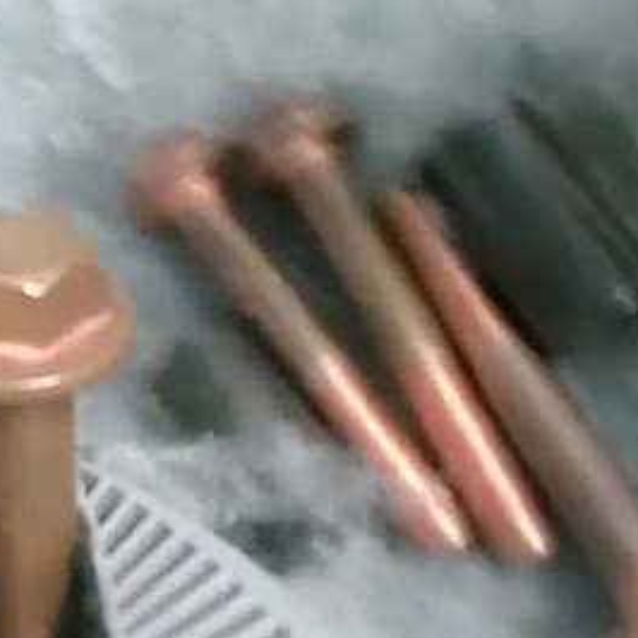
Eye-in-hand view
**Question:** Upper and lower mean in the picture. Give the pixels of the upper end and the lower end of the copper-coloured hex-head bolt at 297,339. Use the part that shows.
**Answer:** 144,146 and 464,547

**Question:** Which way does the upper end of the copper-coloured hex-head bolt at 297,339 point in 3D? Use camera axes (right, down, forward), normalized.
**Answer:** [-0.60, -0.76, 0.26]

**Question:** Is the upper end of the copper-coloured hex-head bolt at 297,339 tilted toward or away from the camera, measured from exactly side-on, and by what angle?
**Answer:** 16° away

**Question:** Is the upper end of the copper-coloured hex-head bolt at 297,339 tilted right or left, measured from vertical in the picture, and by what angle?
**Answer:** 39° left

